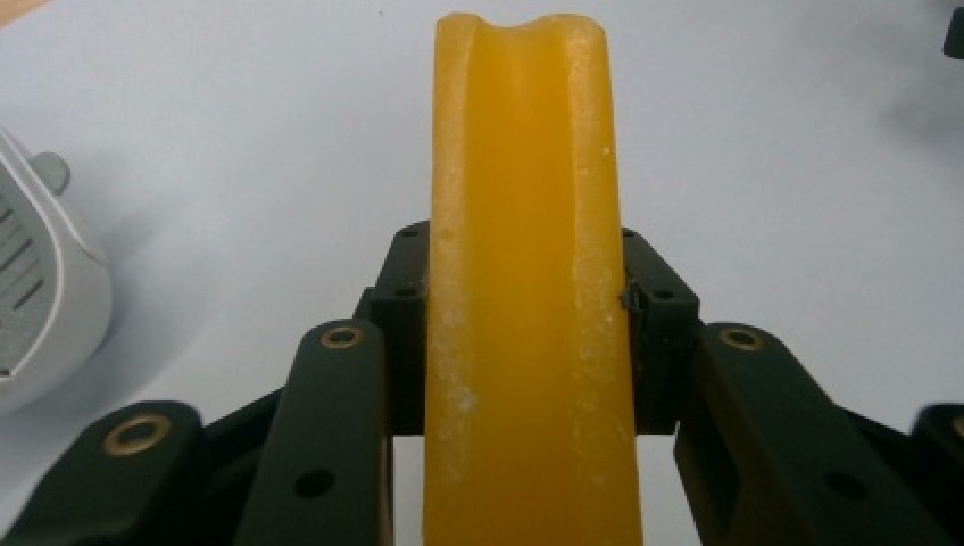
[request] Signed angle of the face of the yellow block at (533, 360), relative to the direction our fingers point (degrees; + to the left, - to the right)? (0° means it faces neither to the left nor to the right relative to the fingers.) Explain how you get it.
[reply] Normal (right, down, forward): x=0.03, y=-0.29, z=-0.96
Fingers: x=0.00, y=-0.30, z=0.95
Result: -2
